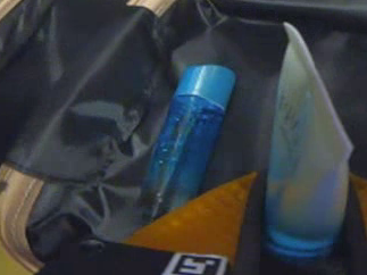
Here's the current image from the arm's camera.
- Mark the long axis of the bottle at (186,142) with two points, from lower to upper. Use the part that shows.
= (165,221) and (211,63)
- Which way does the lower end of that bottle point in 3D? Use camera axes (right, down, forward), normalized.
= (-0.27, 0.95, -0.17)
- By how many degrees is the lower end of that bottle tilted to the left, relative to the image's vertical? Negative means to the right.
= 17
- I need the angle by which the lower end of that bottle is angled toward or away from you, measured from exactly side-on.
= toward by 10°
